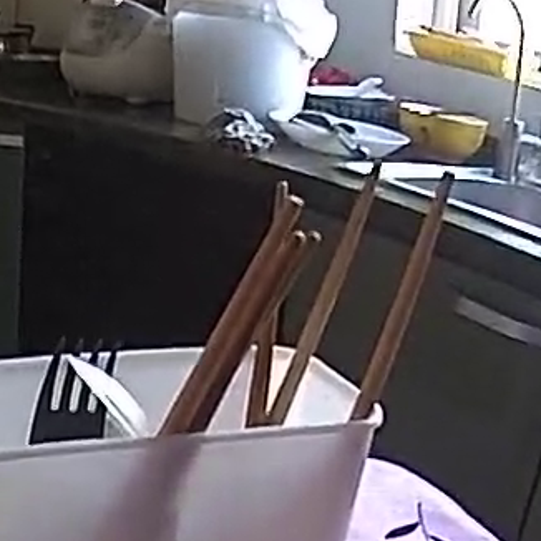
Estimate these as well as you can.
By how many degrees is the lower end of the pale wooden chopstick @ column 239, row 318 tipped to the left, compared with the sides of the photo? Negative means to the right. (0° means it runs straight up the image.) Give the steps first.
Ends: lower column 176, row 441; upper column 301, row 194
Result: 27
